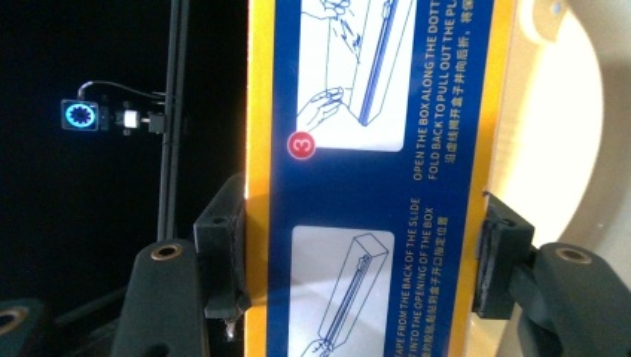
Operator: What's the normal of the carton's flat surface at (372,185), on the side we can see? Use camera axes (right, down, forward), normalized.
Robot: [-0.08, 0.19, -0.98]
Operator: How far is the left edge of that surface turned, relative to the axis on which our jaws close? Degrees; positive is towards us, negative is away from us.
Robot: -5
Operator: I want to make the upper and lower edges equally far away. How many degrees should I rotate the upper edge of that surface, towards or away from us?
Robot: Turn it 12° away from us.
